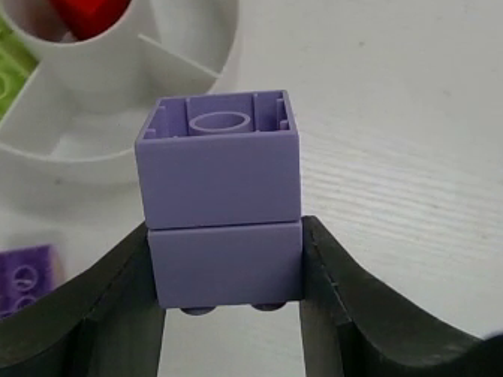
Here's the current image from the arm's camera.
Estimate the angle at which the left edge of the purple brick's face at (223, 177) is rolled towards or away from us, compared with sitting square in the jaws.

0°.

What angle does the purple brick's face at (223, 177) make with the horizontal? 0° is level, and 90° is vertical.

34°.

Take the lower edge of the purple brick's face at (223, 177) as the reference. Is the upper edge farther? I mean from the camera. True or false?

False.

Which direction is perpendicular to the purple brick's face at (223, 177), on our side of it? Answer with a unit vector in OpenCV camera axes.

[-0.01, 0.42, -0.91]

